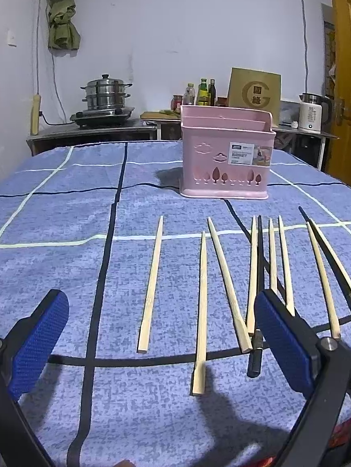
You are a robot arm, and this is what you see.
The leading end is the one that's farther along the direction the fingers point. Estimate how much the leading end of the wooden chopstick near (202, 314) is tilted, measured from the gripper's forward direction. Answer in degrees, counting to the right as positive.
9
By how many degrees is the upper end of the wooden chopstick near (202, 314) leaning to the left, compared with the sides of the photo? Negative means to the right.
-2
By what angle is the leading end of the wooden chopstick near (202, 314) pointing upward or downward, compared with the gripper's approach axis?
Up by 14°
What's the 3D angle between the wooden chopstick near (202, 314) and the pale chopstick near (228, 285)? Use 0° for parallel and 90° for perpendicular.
7°
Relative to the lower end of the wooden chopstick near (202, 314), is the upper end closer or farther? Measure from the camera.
Farther
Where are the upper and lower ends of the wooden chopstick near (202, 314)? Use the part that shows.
(203, 231) and (198, 395)
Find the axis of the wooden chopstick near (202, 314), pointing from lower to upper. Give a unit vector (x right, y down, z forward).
[0.09, -0.53, 0.85]
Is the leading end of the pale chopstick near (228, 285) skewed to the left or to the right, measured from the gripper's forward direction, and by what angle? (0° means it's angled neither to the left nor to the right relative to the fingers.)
Right by 1°
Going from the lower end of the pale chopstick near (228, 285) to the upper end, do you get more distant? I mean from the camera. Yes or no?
Yes
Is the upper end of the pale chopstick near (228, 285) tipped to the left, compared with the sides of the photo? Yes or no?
Yes
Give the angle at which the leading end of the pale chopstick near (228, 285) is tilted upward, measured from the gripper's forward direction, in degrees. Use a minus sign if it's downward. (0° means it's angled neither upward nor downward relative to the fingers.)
14
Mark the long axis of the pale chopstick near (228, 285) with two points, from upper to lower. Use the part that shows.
(209, 217) and (245, 352)
